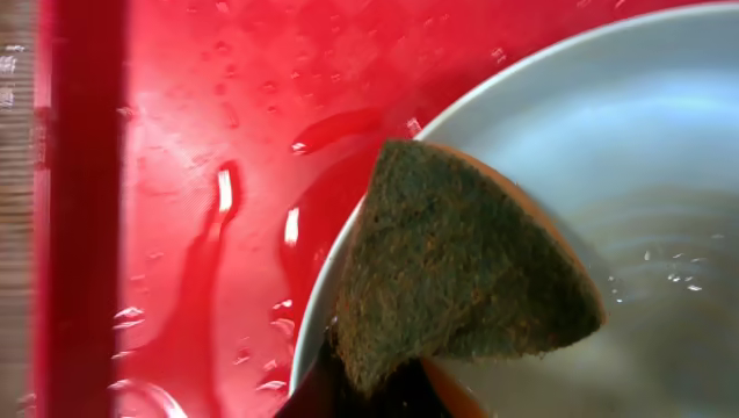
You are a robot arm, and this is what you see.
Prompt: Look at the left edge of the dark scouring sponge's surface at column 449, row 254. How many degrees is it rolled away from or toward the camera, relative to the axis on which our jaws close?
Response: 12° toward

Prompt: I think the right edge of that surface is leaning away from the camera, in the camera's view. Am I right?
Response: Yes

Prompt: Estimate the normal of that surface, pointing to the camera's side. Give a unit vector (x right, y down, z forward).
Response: [0.22, -0.12, -0.97]

